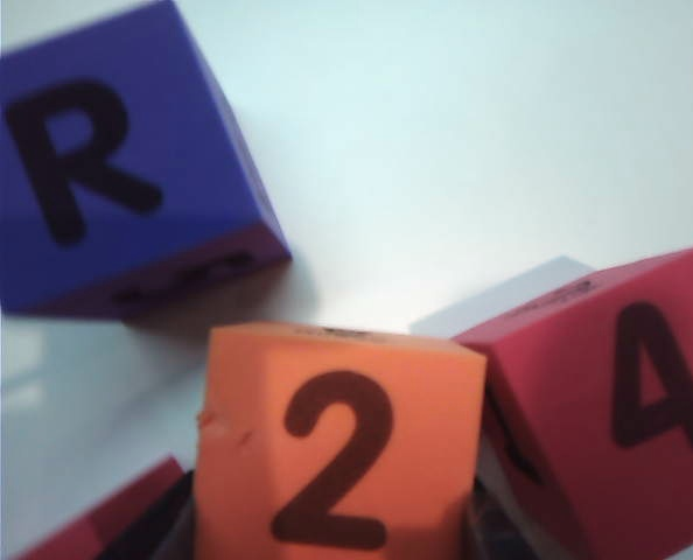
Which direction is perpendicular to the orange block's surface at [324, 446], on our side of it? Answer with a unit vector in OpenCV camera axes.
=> x=0.00, y=-0.07, z=-1.00
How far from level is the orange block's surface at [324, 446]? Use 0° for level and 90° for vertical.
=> 2°.
